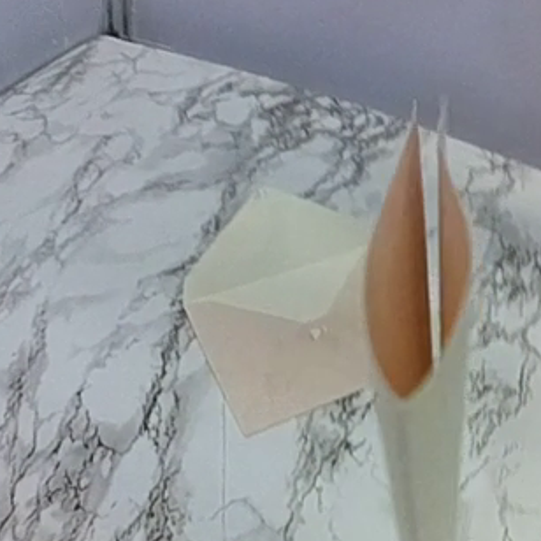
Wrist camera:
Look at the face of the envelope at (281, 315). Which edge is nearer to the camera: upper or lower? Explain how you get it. Normal (right, down, forward): x=0.02, y=-0.69, z=-0.73
Result: lower
